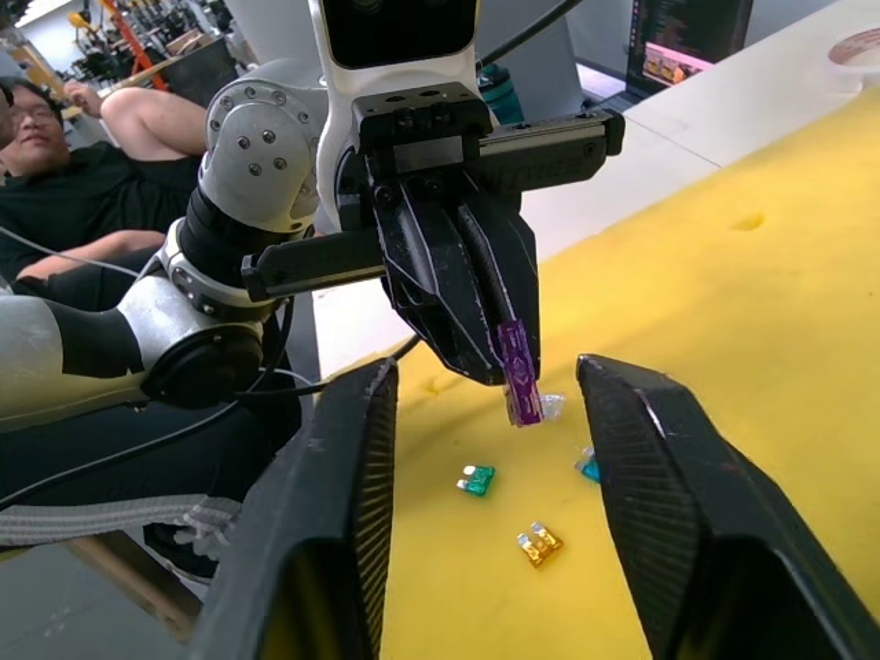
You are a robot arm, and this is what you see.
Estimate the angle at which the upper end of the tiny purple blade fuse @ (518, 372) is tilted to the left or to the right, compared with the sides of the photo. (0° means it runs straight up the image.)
10 degrees to the left.
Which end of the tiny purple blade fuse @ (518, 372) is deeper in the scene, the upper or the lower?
The upper end.
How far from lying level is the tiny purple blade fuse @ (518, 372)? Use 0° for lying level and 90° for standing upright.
28 degrees.
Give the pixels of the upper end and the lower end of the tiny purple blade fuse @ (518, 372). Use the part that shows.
(509, 321) and (528, 425)
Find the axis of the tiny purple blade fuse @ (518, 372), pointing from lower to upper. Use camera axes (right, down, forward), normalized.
x=-0.10, y=-0.90, z=0.41
